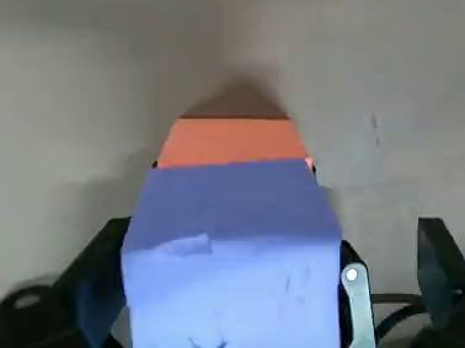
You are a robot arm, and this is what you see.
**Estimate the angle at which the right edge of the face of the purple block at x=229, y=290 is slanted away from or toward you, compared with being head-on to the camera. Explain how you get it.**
Normal (right, down, forward): x=-0.01, y=0.32, z=-0.95
Result: 0°

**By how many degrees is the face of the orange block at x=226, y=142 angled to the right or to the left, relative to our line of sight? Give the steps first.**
Normal (right, down, forward): x=-0.02, y=-0.95, z=-0.32
Result: 4° left

